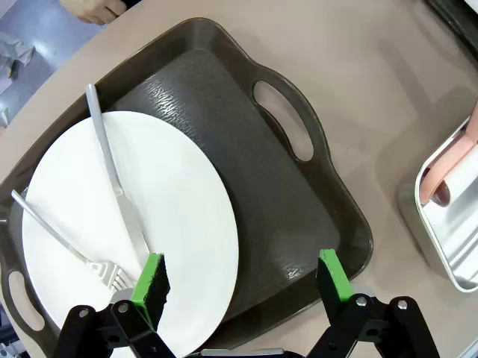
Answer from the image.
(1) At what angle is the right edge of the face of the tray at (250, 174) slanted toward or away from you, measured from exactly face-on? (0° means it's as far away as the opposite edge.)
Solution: Toward me by 4°.
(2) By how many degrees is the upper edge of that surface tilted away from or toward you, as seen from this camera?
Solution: Away from me by 8°.
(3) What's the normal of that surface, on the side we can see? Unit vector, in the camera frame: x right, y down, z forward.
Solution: (-0.11, -0.12, -0.99)
